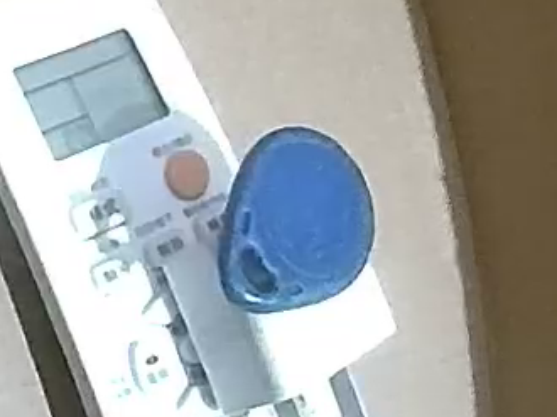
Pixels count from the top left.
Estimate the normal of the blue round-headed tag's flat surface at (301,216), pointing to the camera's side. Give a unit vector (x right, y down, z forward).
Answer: (0.47, -0.32, -0.82)
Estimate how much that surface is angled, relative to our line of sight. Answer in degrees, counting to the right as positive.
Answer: 31
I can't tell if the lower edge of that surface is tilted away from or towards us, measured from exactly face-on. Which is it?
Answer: towards us
